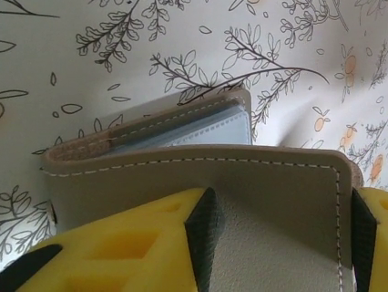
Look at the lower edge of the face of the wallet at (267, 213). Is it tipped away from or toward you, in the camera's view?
away
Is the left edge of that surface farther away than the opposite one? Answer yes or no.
yes
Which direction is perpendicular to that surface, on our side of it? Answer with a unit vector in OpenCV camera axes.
x=-0.37, y=0.40, z=-0.84
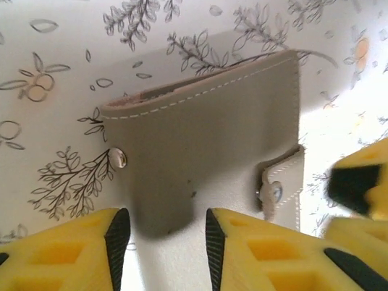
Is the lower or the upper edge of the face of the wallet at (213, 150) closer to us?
upper
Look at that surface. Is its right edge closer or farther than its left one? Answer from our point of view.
farther
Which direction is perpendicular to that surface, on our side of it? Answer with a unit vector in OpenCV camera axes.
x=0.55, y=0.28, z=-0.78
